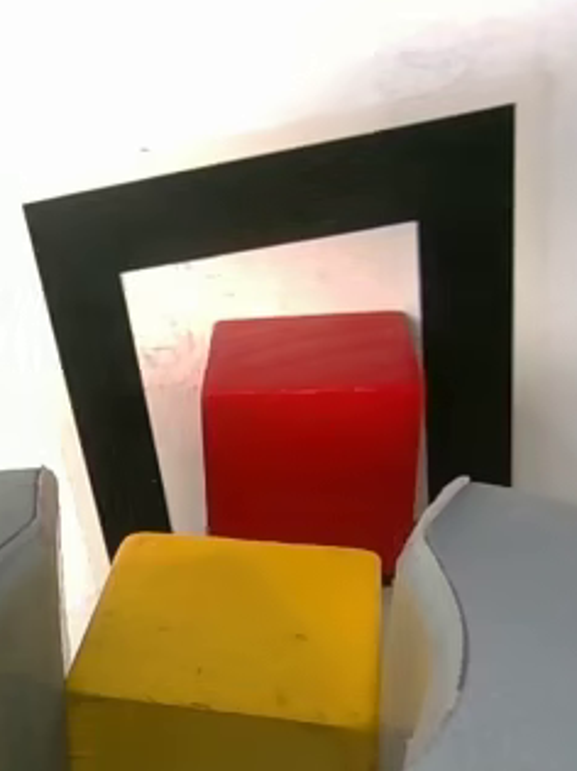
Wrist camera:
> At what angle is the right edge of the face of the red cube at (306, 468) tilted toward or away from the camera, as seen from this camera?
1° away
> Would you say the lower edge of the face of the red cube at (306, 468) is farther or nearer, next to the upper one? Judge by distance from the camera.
farther
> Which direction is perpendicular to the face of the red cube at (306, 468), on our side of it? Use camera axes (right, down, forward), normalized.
[0.00, 0.34, -0.94]
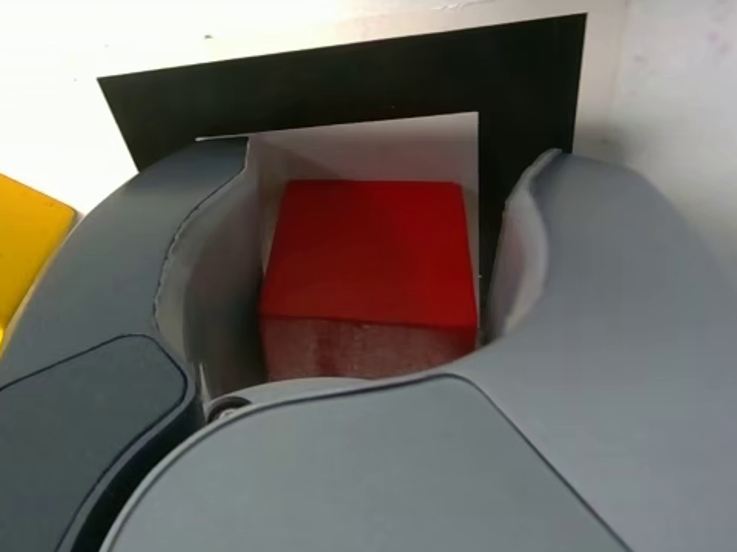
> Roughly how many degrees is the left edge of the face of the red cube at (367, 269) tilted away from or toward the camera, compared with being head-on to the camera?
1° away
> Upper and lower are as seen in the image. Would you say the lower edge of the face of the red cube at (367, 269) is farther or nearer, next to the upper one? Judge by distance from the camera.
nearer
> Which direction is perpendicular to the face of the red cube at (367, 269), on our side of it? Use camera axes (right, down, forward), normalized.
[-0.01, -0.64, -0.76]
